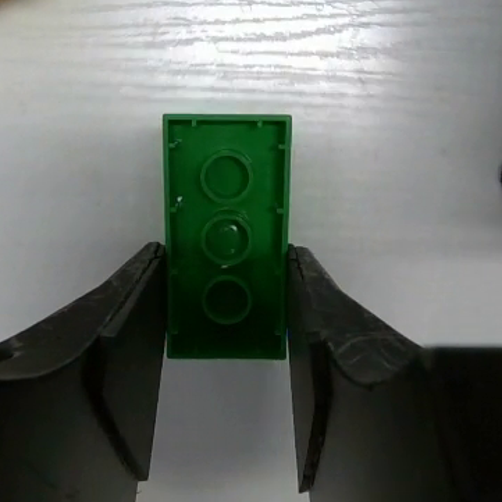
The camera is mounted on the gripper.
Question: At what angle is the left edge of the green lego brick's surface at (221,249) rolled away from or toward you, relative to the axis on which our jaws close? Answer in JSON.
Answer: {"direction": "toward", "degrees": 4}

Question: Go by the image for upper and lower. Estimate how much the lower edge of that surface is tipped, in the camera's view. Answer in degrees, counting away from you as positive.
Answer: 12

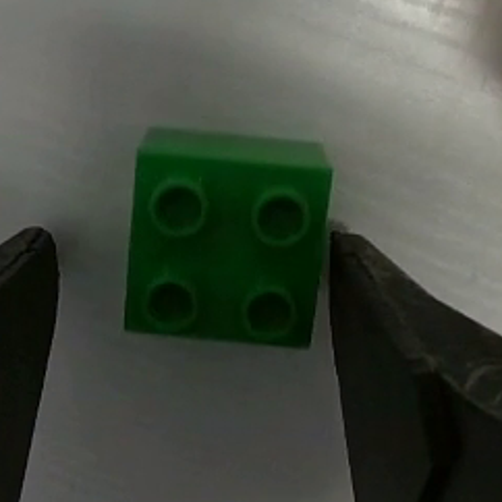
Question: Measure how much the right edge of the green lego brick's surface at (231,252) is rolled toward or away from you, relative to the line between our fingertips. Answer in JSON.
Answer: {"direction": "toward", "degrees": 1}

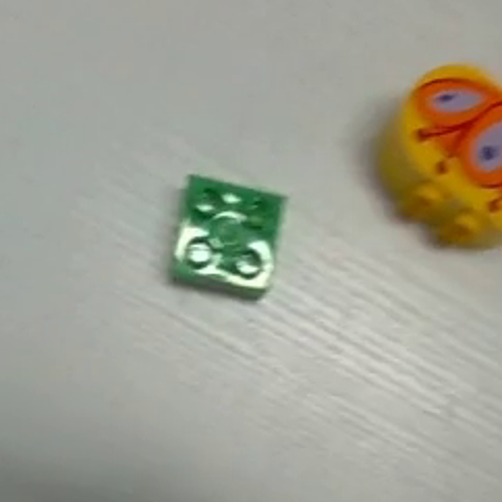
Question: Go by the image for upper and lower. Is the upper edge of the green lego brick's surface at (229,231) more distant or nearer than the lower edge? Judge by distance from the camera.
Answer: More distant.

